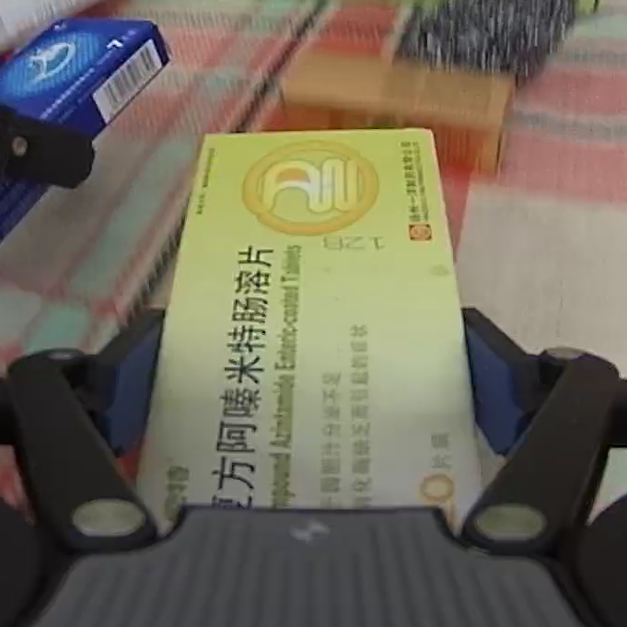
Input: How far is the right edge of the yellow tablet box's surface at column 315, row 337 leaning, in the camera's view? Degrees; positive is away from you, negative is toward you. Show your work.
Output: Normal (right, down, forward): (-0.06, -0.57, -0.82)
Result: -4
